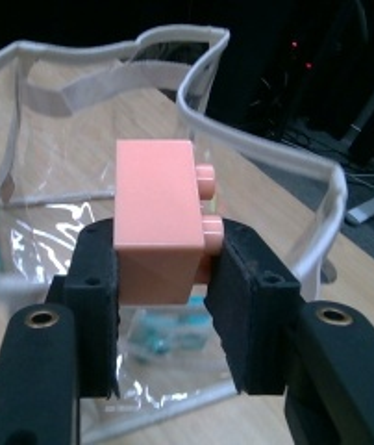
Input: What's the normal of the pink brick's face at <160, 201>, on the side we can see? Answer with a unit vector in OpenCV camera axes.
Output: [0.10, -0.51, -0.86]
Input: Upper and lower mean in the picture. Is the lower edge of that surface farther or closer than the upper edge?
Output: Closer.
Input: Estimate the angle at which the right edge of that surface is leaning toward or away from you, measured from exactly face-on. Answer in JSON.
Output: {"direction": "away", "degrees": 3}
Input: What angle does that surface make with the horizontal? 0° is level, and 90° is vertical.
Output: 20 deg.
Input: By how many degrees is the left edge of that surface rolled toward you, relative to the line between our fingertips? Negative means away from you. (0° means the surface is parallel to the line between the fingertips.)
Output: -1
